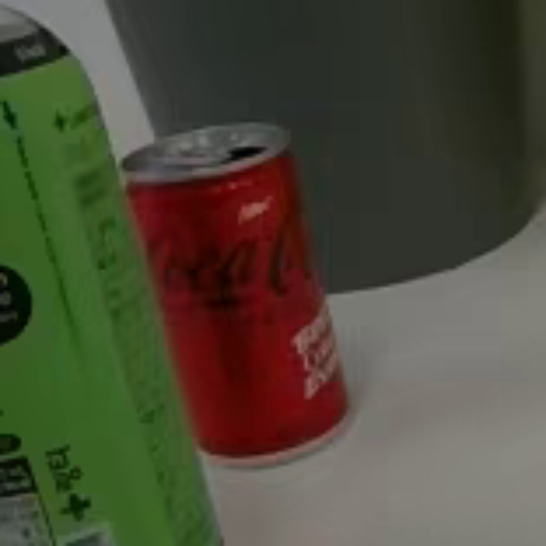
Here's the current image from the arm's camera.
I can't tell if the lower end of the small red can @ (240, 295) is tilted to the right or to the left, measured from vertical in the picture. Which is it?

To the right.

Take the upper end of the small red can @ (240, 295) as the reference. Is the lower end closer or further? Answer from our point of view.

Further.

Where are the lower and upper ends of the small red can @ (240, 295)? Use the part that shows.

(281, 459) and (199, 129)

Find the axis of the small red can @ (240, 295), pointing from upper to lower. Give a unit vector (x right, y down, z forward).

x=0.20, y=0.92, z=0.34

